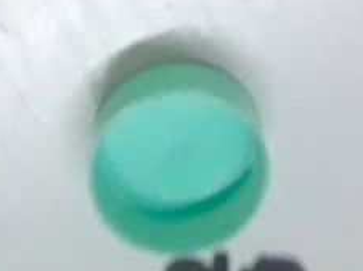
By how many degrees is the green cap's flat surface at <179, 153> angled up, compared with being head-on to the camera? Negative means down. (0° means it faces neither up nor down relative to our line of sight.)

-38

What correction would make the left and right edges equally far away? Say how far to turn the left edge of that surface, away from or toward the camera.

Turn it 4 degrees away from the camera.

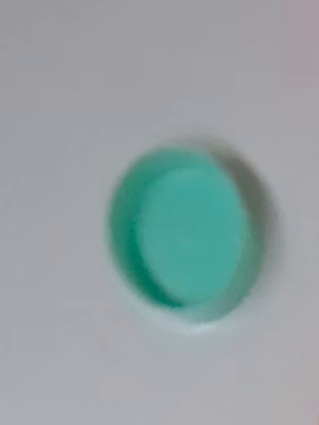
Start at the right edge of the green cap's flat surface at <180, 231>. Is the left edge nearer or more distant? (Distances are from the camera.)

More distant.

